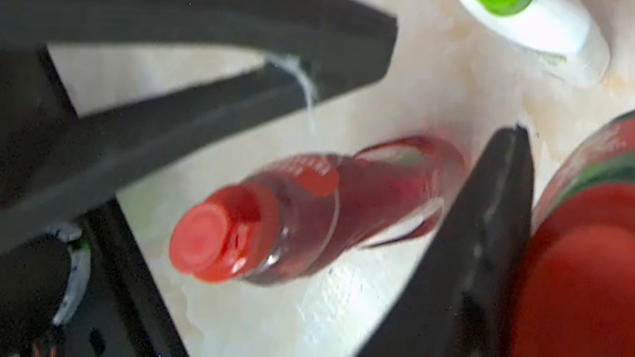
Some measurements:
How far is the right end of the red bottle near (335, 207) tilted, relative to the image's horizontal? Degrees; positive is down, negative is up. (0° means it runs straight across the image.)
-16
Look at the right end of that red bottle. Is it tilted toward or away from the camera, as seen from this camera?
away
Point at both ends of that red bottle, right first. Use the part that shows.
(468, 169) and (168, 254)
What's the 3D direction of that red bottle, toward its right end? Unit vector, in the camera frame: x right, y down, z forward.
[0.63, -0.05, 0.78]
